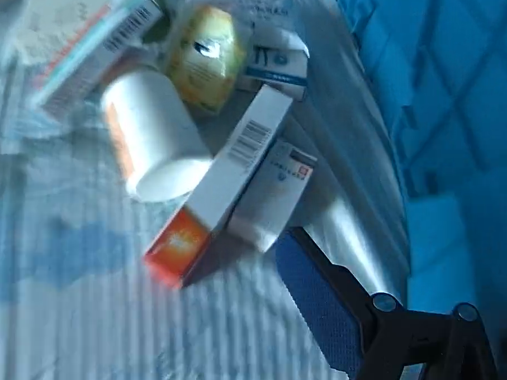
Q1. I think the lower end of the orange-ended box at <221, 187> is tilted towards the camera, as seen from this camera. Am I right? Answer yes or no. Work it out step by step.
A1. Ends: lower <157, 279>; upper <279, 91>
Axis, upper to lower (right, down, forward): [-0.46, 0.78, -0.43]
Result: Yes.

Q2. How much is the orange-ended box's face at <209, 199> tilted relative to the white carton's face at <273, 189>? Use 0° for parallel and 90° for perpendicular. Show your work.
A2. Normal (right, down, forward): [0.21, -0.38, -0.90]
Other normal: [0.34, -0.28, -0.90]
Result: 9°.

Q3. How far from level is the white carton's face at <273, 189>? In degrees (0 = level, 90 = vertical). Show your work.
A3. Normal (right, down, forward): [0.34, -0.28, -0.90]
Up: [0.17, -0.40, -0.90]
Result: 12°.

